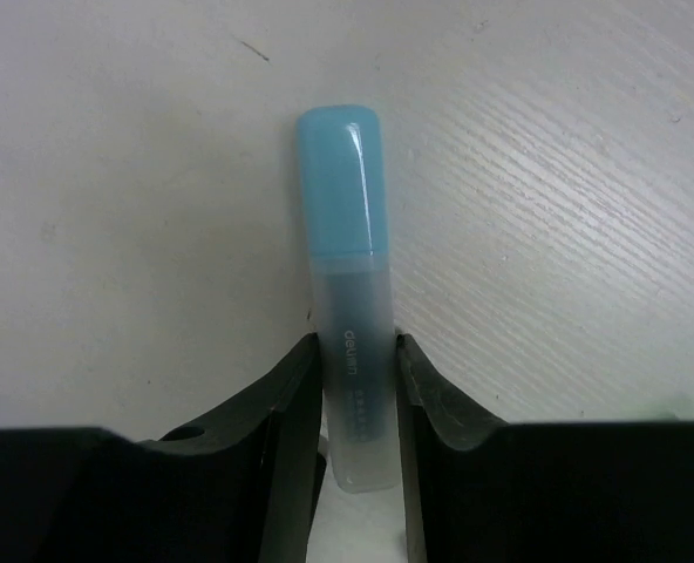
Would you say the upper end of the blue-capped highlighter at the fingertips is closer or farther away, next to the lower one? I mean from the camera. closer
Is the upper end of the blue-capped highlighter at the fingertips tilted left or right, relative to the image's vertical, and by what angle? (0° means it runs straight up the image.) 5 degrees left
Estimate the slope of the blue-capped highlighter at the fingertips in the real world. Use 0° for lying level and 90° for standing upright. 0 degrees
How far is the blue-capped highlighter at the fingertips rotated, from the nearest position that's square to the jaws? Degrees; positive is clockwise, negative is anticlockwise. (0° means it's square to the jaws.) -4
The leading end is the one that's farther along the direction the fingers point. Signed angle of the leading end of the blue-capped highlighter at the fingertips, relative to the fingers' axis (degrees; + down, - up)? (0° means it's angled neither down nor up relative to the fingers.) -51
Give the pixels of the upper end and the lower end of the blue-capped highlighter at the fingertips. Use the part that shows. x=337, y=106 and x=368, y=490
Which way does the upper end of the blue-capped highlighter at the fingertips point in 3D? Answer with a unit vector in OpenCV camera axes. x=-0.08, y=-0.98, z=-0.17
